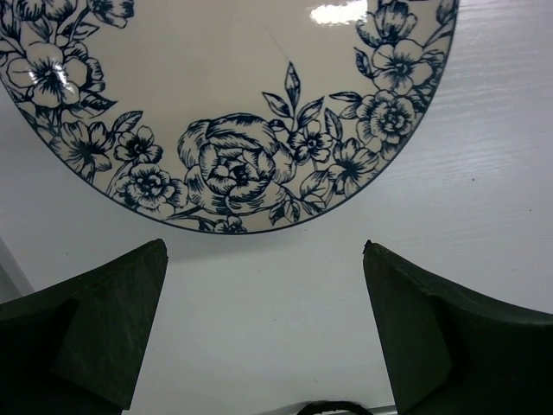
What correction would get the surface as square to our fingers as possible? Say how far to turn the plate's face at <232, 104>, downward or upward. Turn it 26° down.
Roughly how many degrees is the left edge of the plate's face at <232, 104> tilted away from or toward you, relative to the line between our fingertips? 4° toward.
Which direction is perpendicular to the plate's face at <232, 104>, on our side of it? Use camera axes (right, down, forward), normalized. [0.06, 0.41, -0.91]
